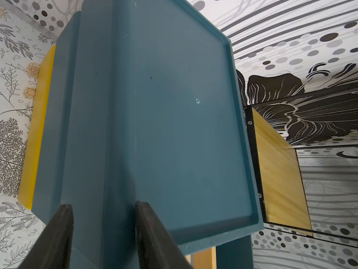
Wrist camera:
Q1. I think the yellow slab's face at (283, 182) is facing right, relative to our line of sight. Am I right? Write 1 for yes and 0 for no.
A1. 1

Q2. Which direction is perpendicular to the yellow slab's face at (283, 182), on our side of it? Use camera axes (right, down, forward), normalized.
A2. x=0.84, y=-0.14, z=-0.53

